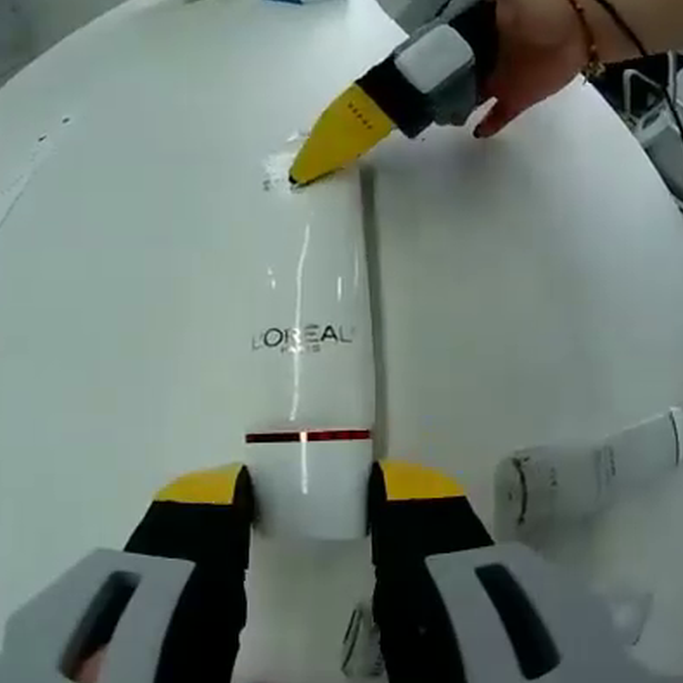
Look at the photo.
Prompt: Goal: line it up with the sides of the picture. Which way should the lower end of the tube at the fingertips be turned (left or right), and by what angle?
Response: Turn it right by 1°

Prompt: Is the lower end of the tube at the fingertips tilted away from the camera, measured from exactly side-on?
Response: No

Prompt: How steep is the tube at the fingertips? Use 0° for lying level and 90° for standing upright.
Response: 0°

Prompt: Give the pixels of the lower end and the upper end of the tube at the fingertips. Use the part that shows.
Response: (309,539) and (313,137)

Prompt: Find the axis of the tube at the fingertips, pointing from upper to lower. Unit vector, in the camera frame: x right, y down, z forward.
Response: [0.03, 0.91, -0.41]

